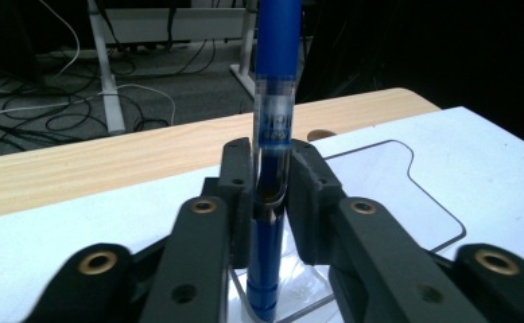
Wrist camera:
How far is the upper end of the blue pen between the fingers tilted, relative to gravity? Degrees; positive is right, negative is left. -12
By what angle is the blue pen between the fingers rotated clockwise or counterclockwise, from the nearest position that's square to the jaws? clockwise by 1 deg
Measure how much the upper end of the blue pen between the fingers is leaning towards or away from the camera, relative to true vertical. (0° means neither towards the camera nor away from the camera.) away by 25 deg
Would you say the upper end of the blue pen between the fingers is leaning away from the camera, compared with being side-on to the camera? no
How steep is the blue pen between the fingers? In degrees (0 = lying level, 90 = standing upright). 63 deg
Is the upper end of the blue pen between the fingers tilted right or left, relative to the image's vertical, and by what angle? right by 3 deg
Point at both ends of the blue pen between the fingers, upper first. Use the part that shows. 279,0 and 262,320
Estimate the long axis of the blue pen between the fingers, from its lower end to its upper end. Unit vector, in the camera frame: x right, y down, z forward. (0.04, -0.96, -0.27)
